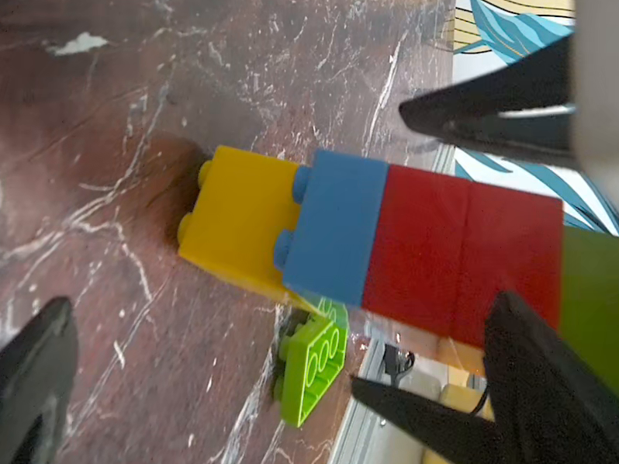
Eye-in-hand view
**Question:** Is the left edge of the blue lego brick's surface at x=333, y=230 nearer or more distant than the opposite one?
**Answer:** More distant.

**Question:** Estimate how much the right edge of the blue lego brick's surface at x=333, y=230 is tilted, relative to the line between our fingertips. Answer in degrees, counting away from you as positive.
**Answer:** -18

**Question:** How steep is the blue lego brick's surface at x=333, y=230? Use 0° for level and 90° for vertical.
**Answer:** 90 degrees.

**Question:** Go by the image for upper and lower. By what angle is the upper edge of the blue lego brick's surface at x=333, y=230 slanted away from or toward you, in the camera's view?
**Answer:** 13 degrees away.

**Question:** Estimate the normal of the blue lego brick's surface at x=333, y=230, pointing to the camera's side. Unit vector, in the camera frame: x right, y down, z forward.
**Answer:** [-0.27, -0.22, -0.94]

